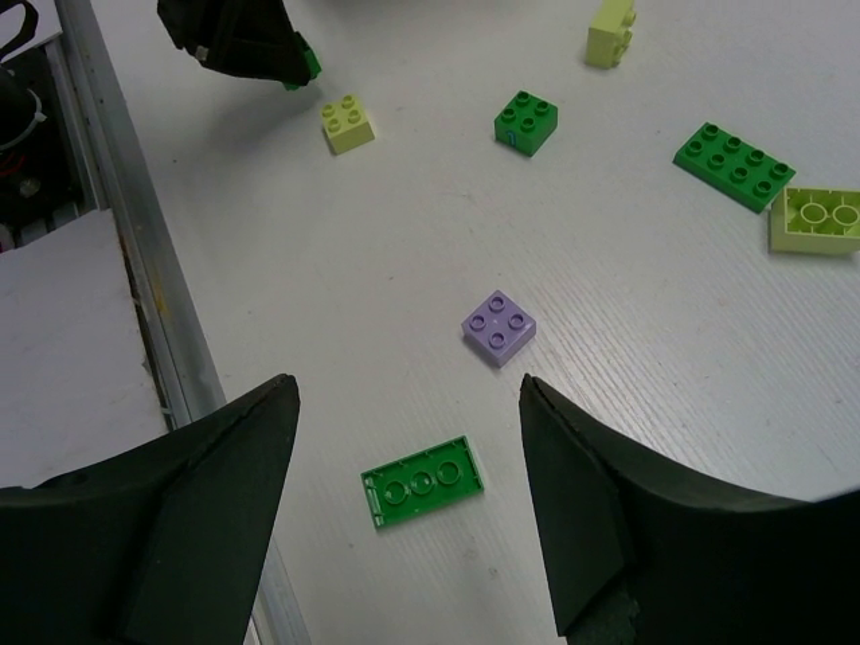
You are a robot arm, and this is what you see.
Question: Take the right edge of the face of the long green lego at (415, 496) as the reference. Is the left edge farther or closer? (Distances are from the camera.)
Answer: Farther.

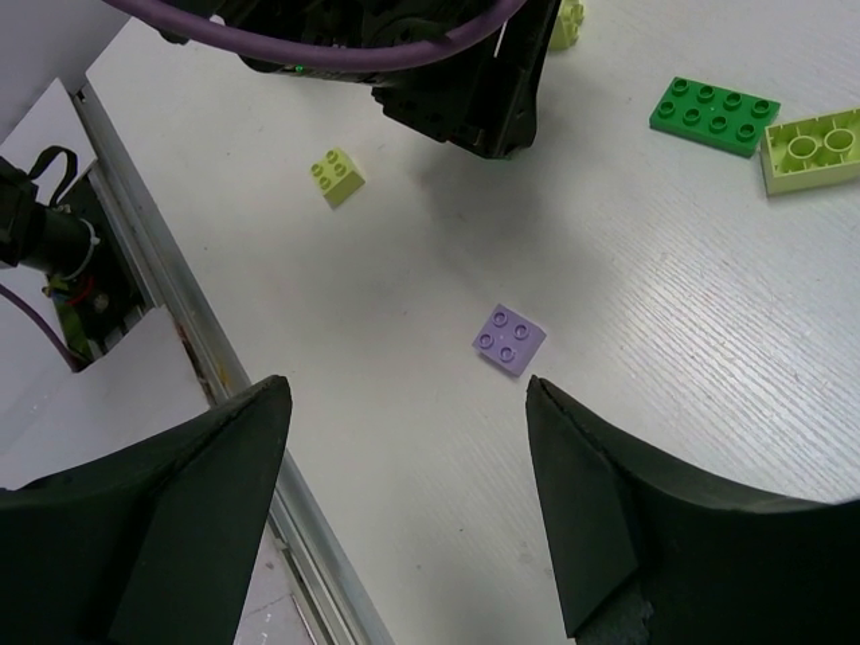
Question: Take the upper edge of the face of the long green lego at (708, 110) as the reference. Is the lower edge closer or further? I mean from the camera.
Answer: Closer.

